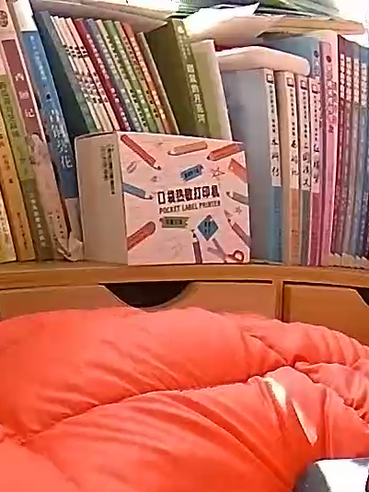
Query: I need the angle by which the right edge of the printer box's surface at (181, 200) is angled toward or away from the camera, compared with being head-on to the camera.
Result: 38° away from the camera
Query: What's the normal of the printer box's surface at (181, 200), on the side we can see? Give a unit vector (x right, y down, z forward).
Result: x=0.62, y=0.03, z=-0.79
